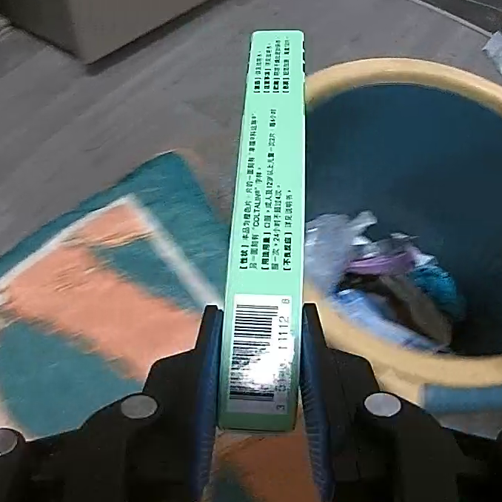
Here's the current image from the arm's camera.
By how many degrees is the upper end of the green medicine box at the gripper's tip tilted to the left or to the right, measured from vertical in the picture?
to the right by 3°
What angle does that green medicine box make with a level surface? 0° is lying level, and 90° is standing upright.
9°
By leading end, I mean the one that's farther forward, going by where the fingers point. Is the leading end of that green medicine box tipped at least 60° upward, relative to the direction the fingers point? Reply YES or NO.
NO
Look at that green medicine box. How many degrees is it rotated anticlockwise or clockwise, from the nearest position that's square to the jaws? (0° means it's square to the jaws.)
clockwise by 4°
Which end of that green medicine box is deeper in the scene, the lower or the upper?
the upper end
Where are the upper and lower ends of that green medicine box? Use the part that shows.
<278, 29> and <255, 433>
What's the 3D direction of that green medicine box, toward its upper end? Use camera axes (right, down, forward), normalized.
(0.07, -0.93, 0.36)
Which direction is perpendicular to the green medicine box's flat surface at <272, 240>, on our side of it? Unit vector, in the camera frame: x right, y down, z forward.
(-0.03, -0.36, -0.93)
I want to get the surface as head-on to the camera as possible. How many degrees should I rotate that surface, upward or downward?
turn it downward by 22°
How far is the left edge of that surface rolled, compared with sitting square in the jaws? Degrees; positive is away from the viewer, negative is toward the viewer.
1
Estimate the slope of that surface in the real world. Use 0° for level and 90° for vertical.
9°
